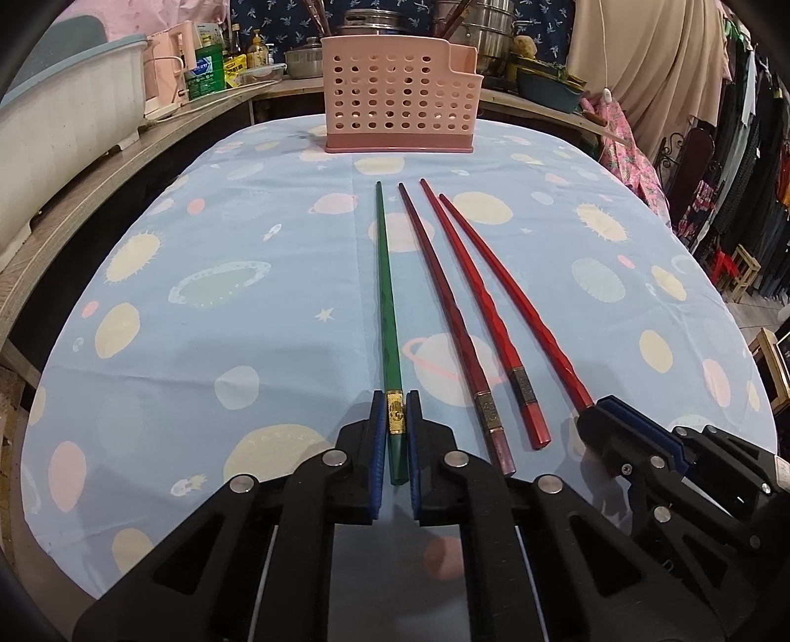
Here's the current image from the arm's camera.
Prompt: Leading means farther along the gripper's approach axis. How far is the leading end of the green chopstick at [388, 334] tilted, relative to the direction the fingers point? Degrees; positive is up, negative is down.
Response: 35

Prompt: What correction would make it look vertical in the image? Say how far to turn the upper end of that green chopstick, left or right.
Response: turn it right by 4 deg

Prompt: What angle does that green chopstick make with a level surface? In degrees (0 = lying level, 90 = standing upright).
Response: 1 deg

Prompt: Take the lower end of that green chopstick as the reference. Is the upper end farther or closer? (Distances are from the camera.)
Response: farther

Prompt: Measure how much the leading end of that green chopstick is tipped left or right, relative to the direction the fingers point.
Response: left by 5 deg

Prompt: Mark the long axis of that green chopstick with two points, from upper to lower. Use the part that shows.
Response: [378, 181] and [401, 485]

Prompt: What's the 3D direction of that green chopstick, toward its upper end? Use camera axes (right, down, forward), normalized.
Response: x=-0.07, y=-0.77, z=0.63

